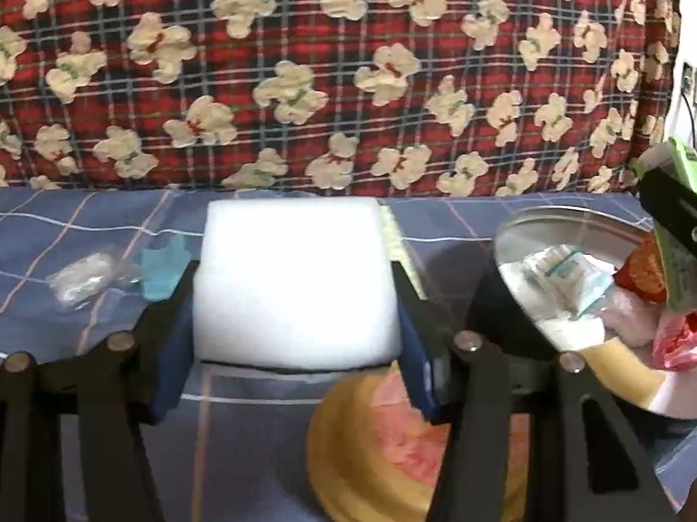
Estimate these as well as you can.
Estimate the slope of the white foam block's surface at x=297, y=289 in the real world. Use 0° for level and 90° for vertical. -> 29 degrees
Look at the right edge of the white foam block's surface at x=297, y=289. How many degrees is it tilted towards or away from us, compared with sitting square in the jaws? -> 0 degrees
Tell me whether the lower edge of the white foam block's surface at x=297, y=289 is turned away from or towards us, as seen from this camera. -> towards us
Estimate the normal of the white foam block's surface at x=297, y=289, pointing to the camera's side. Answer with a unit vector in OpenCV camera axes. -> [0.13, -0.42, -0.90]
